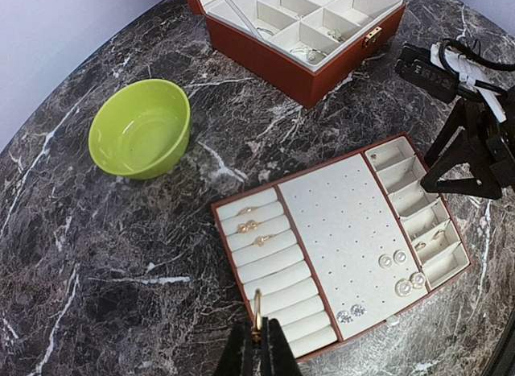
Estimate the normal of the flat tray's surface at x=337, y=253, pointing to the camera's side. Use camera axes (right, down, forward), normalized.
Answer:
[-0.07, -0.36, -0.93]
